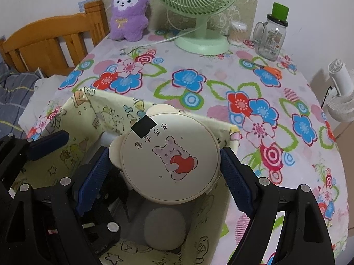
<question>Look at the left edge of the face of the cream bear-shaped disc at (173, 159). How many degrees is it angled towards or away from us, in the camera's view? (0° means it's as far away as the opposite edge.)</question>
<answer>Towards us by 4°.</answer>
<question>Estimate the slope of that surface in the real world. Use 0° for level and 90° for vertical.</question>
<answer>4°.</answer>
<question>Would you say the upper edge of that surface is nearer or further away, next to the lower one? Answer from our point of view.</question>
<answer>Further away.</answer>
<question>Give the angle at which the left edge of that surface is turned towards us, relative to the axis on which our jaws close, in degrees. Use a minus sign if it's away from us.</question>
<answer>0</answer>
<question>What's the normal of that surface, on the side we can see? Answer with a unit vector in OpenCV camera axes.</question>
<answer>[0.08, -0.48, -0.88]</answer>
